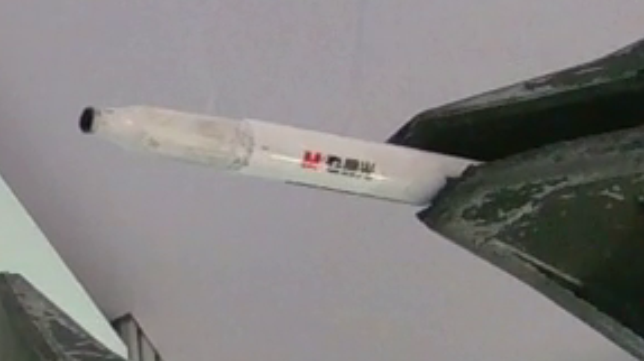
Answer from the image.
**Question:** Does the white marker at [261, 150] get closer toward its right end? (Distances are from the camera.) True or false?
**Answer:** False.

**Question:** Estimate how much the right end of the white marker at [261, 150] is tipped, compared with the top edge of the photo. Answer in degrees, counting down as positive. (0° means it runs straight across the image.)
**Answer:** 10

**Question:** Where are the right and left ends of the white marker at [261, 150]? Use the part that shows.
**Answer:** [467, 186] and [81, 120]

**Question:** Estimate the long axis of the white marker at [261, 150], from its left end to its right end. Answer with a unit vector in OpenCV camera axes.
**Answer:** (0.78, 0.14, 0.61)

